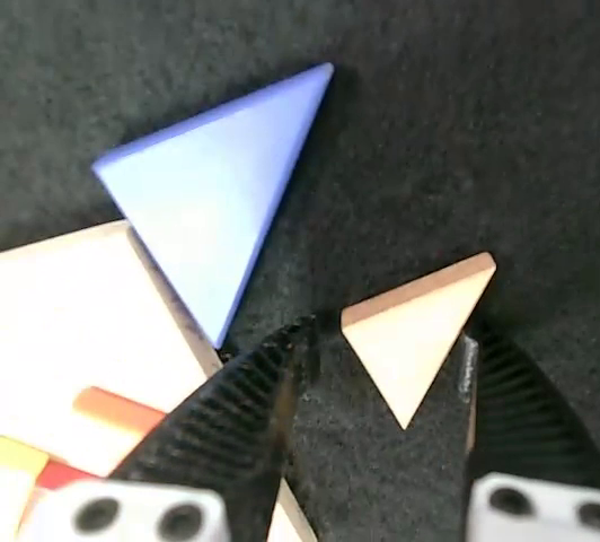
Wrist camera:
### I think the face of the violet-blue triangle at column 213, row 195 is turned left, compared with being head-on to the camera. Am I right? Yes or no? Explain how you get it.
Normal (right, down, forward): [-0.12, 0.52, -0.84]
Result: Yes

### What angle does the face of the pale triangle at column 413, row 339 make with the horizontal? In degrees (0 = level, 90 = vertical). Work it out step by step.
Normal (right, down, forward): [-0.10, 0.52, -0.85]
Up: [-0.13, 0.52, -0.84]
Result: 2°

